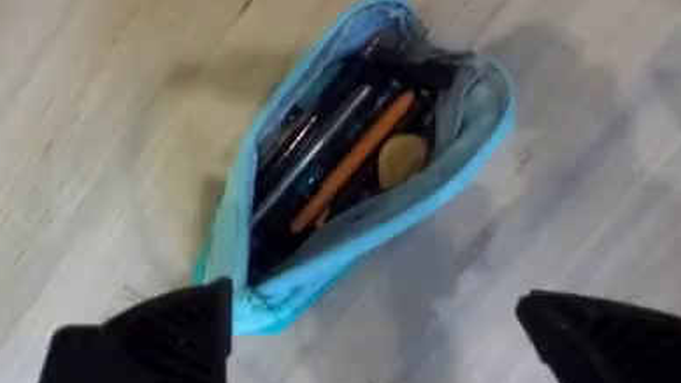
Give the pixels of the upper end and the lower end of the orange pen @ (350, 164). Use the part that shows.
(412, 91) and (293, 232)

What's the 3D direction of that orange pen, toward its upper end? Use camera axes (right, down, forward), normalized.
(0.64, -0.76, 0.13)

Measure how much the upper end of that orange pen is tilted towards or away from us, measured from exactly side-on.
away by 10°

